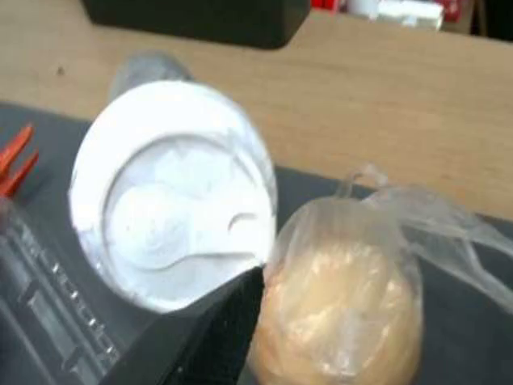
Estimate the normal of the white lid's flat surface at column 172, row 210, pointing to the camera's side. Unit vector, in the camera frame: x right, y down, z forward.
(0.20, 0.34, -0.92)
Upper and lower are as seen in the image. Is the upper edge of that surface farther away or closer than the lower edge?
Closer
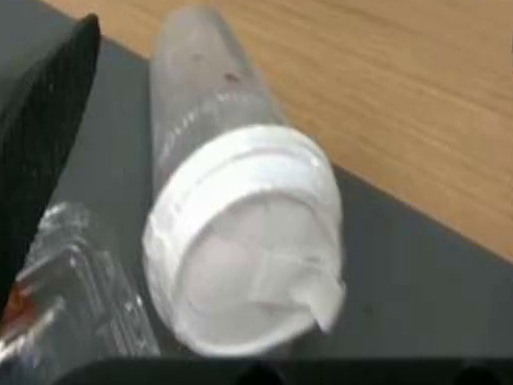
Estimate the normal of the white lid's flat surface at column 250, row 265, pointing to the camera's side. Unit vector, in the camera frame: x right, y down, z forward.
(0.23, 0.60, -0.77)
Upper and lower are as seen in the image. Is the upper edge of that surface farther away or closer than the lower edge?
Closer
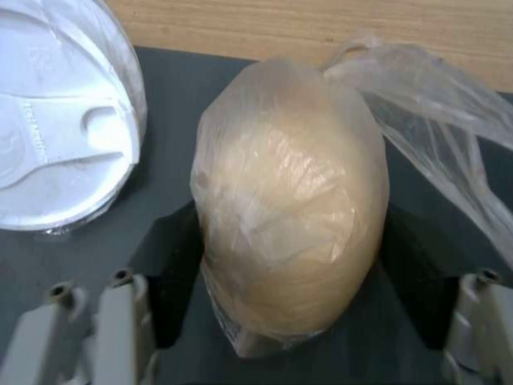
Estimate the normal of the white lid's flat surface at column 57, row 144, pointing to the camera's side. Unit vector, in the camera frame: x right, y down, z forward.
(0.42, 0.60, -0.68)
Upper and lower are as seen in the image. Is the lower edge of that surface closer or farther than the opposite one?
Farther
